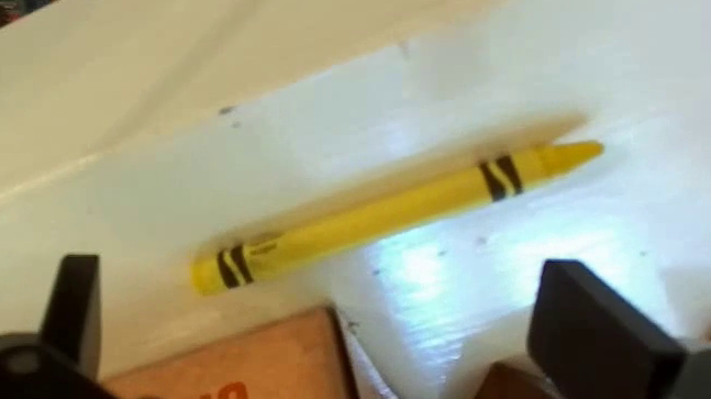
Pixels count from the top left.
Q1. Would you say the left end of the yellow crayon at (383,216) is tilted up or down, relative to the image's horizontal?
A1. Down

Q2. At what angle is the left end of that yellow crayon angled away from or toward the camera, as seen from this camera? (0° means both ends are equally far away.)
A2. Away from the camera by 3 degrees

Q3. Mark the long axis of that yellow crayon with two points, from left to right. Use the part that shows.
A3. (191,281) and (601,143)

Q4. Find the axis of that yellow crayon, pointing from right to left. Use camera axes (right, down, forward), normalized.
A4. (-0.94, 0.33, 0.07)

